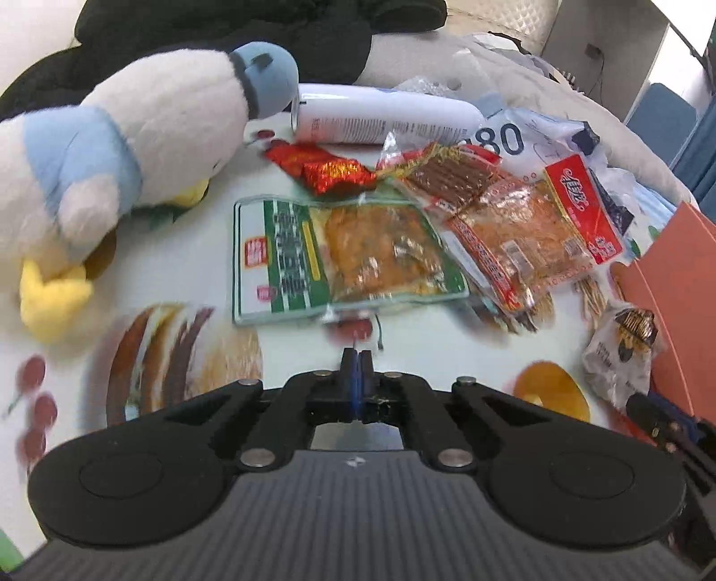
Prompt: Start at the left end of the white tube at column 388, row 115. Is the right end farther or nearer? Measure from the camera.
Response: Farther

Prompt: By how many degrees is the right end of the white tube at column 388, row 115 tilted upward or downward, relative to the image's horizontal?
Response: 3 deg down

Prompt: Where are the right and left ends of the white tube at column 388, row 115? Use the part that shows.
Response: column 483, row 125 and column 291, row 114

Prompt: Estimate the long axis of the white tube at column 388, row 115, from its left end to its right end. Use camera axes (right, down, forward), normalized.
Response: (0.96, -0.11, 0.25)

